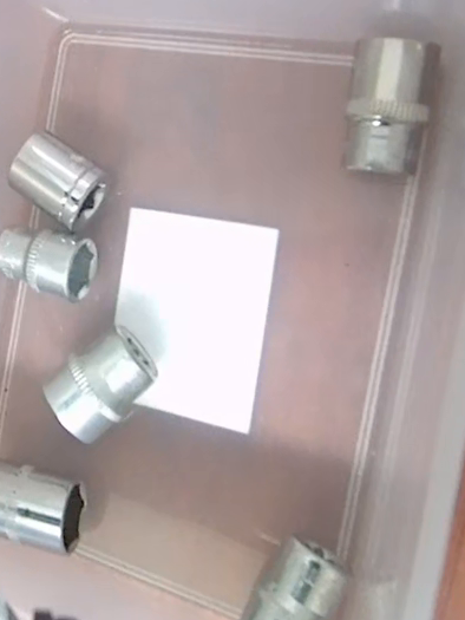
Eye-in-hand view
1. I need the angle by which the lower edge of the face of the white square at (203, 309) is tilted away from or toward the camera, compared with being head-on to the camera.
Away by 2 degrees
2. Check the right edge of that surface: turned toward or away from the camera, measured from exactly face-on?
Toward
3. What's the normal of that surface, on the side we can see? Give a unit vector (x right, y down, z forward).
[-0.15, 0.04, -0.99]
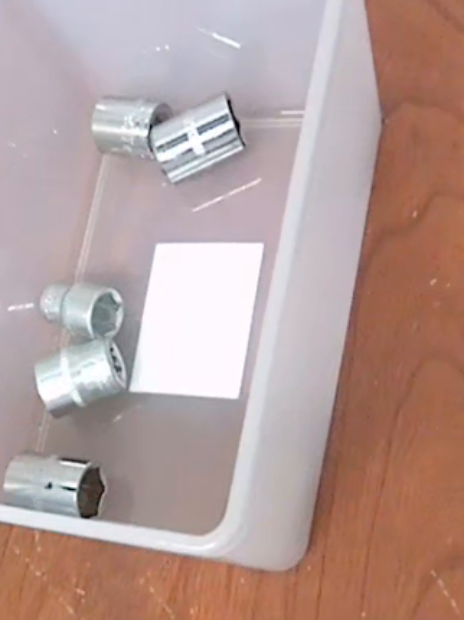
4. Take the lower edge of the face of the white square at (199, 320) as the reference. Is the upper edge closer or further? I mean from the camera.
Further
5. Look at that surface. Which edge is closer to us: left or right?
Right
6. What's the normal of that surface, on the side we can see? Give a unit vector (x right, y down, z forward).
[-0.32, -0.41, -0.86]
